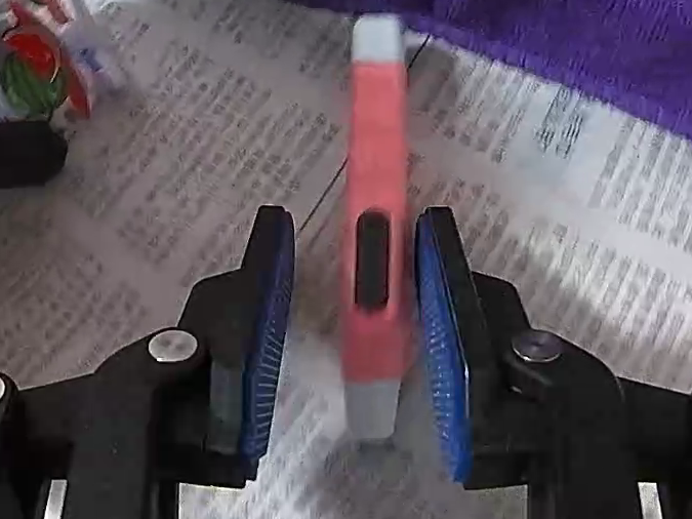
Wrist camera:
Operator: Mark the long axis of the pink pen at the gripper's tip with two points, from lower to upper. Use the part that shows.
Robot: (x=372, y=439) and (x=378, y=15)
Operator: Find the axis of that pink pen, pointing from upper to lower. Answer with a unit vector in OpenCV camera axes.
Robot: [-0.03, 0.99, -0.16]
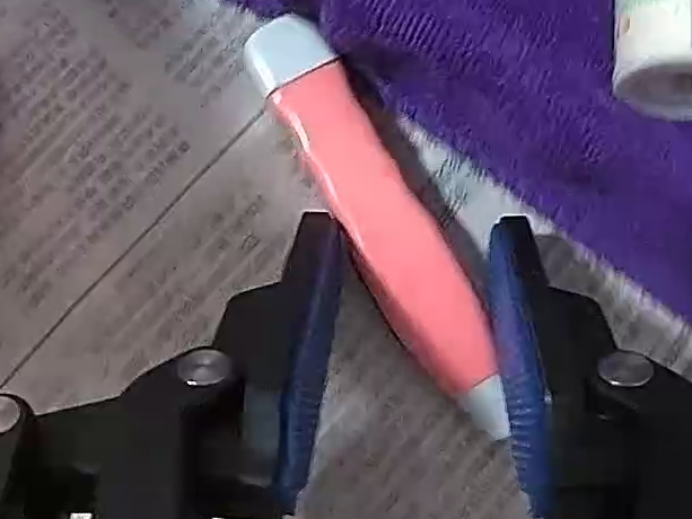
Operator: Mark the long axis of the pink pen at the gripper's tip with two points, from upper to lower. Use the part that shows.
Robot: (x=276, y=19) and (x=510, y=435)
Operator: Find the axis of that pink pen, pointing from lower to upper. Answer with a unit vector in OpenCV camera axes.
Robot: [-0.47, -0.88, 0.09]
